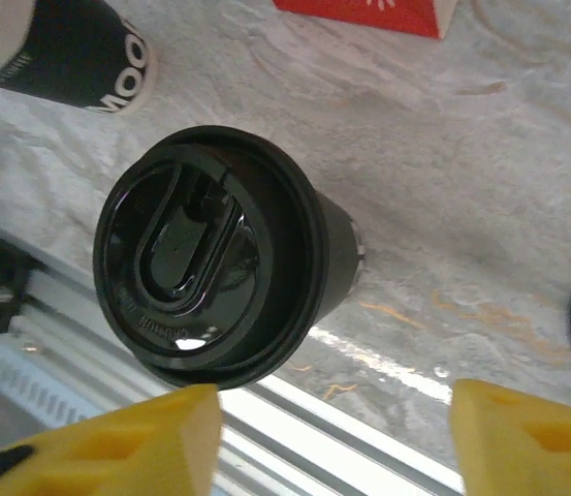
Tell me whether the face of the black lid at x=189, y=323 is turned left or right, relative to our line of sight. Left.
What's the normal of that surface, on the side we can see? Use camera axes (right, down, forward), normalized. (-0.45, -0.05, -0.89)
